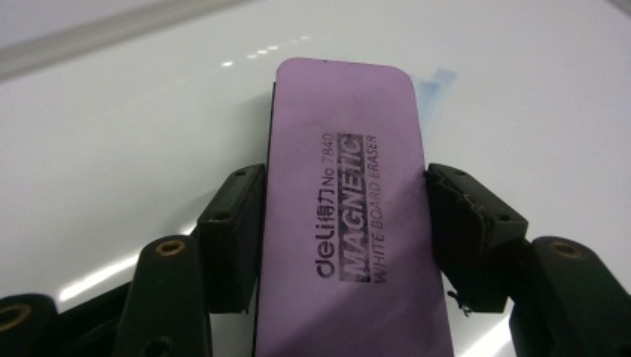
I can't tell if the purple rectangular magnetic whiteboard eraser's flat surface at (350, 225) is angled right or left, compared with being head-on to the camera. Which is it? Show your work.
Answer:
Normal (right, down, forward): [0.12, -0.42, -0.90]
Result: right
